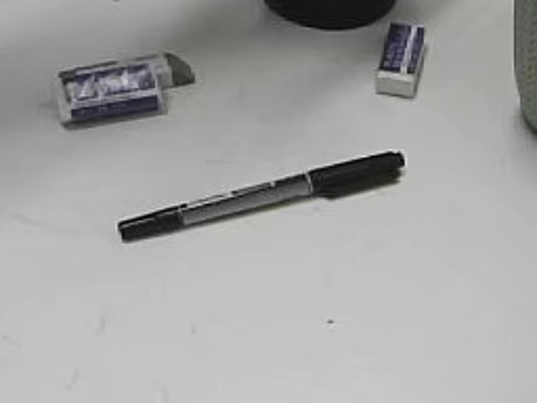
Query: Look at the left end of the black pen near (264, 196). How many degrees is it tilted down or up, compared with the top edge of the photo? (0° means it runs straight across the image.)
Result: 14° down
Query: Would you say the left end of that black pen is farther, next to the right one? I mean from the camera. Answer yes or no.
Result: no
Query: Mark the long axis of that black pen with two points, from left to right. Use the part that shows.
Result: (120, 231) and (404, 162)
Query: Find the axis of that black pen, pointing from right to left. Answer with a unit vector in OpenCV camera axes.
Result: x=-0.95, y=0.24, z=-0.17
